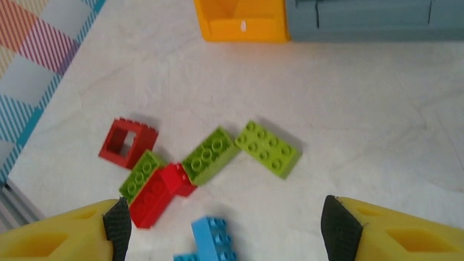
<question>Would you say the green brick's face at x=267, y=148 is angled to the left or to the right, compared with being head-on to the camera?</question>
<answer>To the left.</answer>
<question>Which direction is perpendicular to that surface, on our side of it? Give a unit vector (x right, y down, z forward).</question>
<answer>[-0.44, -0.32, -0.84]</answer>
